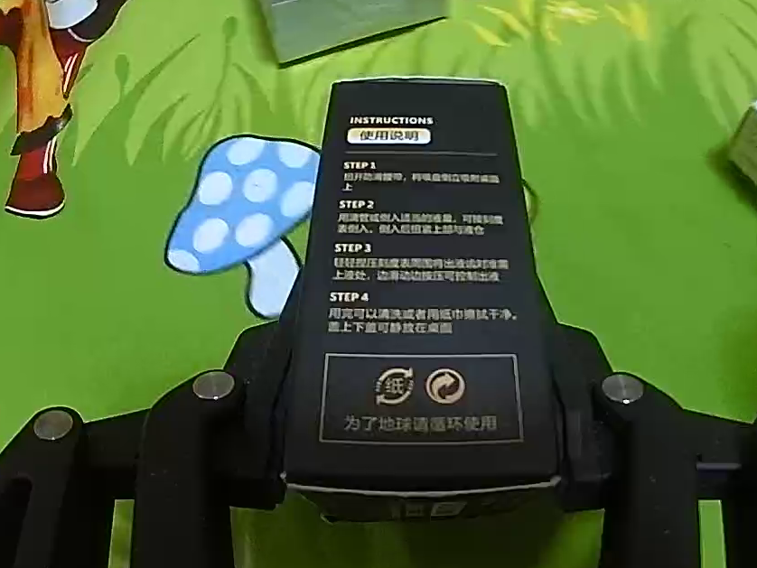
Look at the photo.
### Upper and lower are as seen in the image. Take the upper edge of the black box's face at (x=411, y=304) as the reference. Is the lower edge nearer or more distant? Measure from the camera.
nearer

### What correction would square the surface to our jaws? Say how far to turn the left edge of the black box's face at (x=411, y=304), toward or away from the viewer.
0 degrees

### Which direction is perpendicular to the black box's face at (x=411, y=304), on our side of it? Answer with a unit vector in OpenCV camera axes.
[-0.03, -0.48, -0.88]

